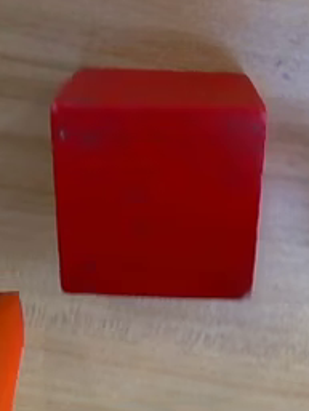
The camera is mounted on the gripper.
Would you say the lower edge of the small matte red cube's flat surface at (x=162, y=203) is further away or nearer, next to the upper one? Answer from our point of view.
further away

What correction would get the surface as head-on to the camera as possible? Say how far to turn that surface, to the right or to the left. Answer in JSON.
{"turn": "right", "degrees": 1}

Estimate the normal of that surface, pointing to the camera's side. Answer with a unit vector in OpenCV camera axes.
(-0.03, 0.37, -0.93)

